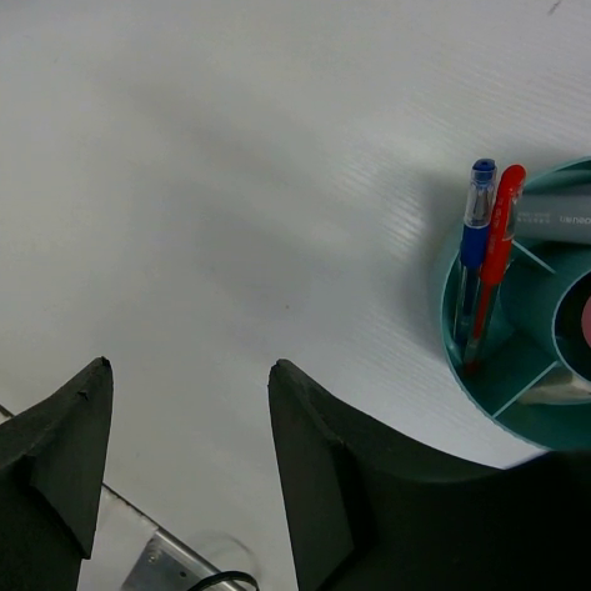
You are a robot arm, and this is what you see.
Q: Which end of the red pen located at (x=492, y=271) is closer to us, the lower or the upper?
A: upper
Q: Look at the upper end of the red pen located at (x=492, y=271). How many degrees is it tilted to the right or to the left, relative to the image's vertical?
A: 12 deg right
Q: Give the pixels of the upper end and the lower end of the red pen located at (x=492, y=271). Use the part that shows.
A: (x=515, y=165) and (x=470, y=372)
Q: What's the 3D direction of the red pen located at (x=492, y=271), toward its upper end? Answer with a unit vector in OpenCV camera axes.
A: [-0.14, -0.64, -0.75]
